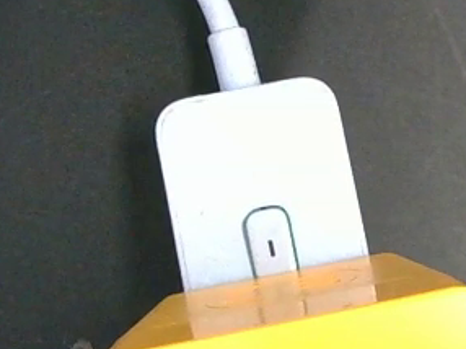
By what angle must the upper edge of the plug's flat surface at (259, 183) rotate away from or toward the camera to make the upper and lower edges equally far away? Turn it 4° toward the camera
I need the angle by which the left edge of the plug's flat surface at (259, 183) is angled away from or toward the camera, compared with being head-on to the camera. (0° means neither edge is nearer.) 0°
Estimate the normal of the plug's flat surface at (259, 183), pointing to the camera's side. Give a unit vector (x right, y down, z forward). [-0.05, -0.08, -1.00]
